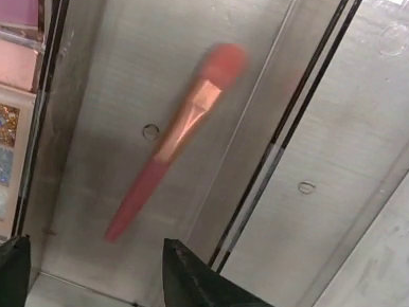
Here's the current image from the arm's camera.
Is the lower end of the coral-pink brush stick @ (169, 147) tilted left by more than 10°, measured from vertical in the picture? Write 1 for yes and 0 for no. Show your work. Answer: Ends: lower (108, 241); upper (237, 45)
Result: 1
